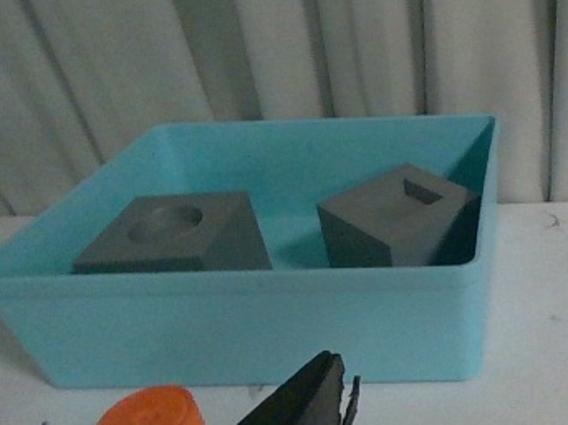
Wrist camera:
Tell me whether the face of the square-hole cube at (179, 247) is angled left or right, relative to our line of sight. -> Left
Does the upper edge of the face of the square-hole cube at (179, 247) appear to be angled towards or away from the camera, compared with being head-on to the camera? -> Away
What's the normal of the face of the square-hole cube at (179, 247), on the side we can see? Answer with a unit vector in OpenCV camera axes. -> [-0.24, -0.84, -0.48]
